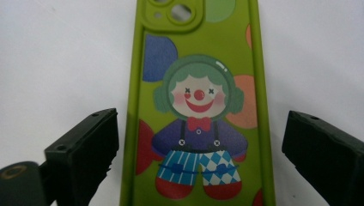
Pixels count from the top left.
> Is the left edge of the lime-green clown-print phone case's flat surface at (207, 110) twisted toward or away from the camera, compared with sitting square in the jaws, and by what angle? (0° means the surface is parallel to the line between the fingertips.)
0°
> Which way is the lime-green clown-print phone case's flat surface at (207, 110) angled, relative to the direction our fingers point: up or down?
up
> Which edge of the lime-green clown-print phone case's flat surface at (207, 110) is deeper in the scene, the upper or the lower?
the upper edge
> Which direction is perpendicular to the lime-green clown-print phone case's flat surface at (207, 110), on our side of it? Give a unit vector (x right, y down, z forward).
(0.01, -0.23, -0.97)
